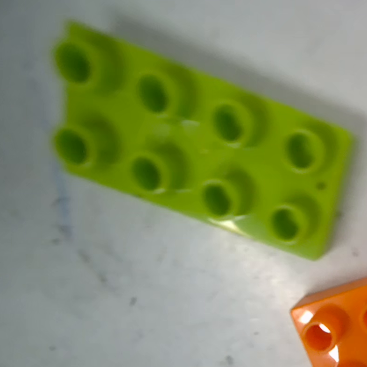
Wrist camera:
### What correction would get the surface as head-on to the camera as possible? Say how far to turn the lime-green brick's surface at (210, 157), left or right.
turn it 31 degrees right

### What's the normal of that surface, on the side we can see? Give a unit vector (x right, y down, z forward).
[-0.57, -0.01, -0.82]

